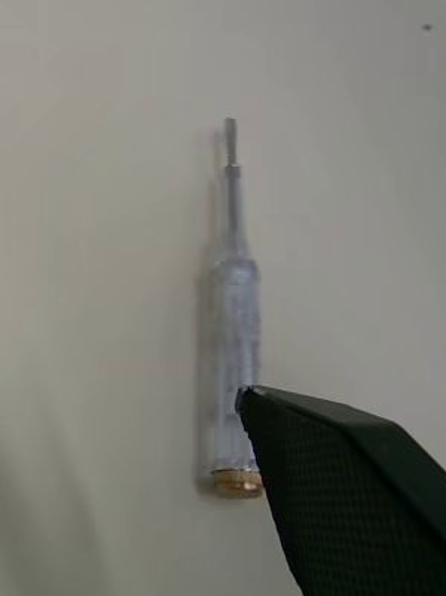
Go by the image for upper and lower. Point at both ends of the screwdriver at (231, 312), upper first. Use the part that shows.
(238, 118) and (223, 496)
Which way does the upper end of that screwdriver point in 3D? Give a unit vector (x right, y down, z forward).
x=0.02, y=-0.88, z=0.47
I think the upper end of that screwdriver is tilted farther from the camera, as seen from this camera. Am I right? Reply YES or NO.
YES
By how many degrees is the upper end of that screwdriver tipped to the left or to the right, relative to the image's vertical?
2° to the right
